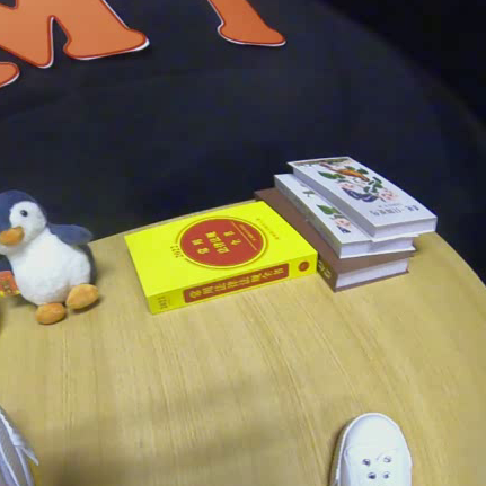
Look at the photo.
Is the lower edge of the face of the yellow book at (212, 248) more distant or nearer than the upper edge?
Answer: Nearer.
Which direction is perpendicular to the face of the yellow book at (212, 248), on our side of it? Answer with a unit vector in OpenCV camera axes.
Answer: (-0.03, -0.81, -0.58)
